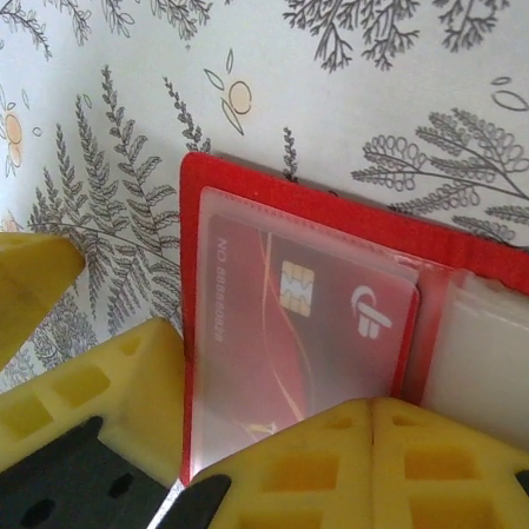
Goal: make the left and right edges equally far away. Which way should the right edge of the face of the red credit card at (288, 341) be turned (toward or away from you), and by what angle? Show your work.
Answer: Normal (right, down, forward): [-0.70, 0.23, -0.67]
Result: Turn it 45 degrees away from me.
